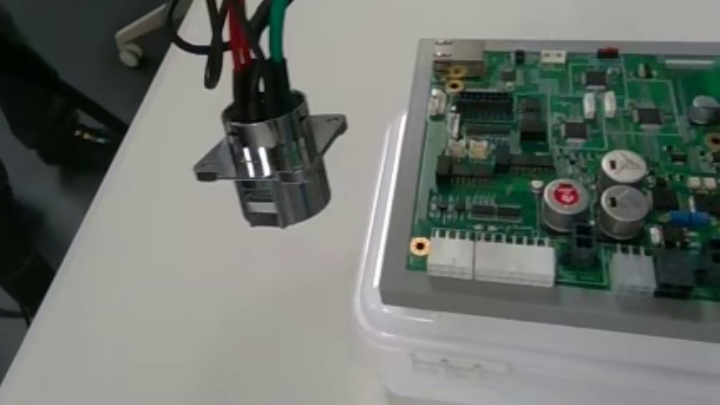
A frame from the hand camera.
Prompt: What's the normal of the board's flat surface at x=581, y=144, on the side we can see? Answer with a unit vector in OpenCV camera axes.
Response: x=-0.15, y=-0.59, z=-0.79

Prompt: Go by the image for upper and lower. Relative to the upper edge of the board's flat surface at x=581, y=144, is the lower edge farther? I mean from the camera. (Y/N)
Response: N

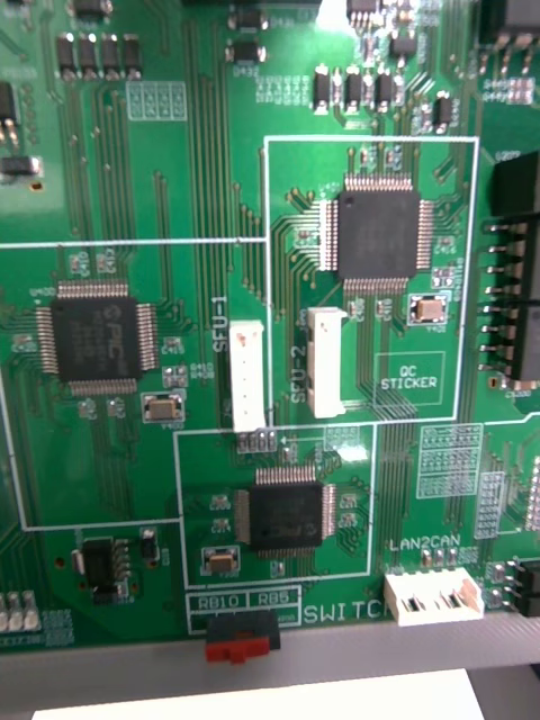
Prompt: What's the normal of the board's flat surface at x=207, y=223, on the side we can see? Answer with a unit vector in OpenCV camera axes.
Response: x=0.10, y=0.23, z=-0.97

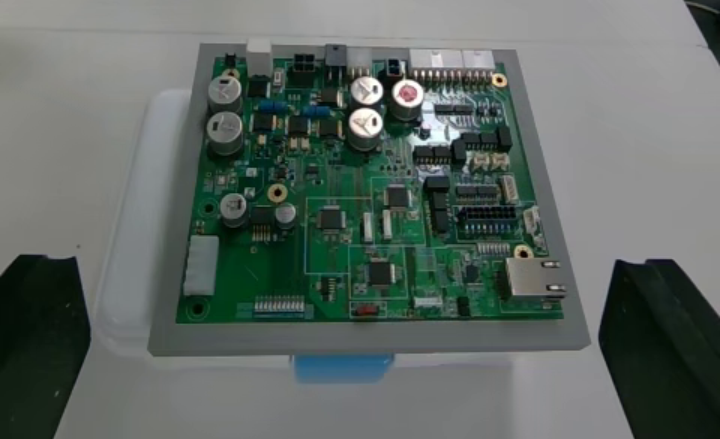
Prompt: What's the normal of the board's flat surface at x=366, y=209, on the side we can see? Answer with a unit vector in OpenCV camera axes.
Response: x=0.08, y=-0.34, z=-0.94

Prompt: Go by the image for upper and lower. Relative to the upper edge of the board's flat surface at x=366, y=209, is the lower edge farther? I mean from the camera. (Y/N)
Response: N

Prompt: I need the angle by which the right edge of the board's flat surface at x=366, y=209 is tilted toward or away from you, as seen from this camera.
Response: 5 degrees away

